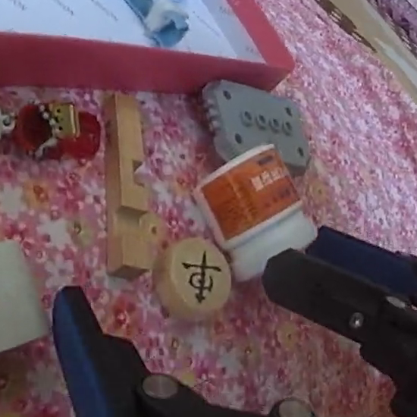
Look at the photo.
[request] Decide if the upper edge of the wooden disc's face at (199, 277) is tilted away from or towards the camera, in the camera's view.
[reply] Away.
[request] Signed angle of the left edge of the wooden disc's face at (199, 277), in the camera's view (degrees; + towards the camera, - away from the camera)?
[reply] 39
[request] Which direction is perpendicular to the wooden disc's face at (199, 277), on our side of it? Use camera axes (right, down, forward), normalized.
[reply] [0.61, -0.42, -0.68]
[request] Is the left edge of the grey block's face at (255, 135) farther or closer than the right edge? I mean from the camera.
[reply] Closer.
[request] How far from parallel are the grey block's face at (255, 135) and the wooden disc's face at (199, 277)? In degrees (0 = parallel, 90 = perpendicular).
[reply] 6 degrees.
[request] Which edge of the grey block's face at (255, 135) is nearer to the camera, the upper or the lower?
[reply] Lower.
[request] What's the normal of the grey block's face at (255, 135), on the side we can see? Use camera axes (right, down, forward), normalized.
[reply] [0.61, -0.33, -0.72]
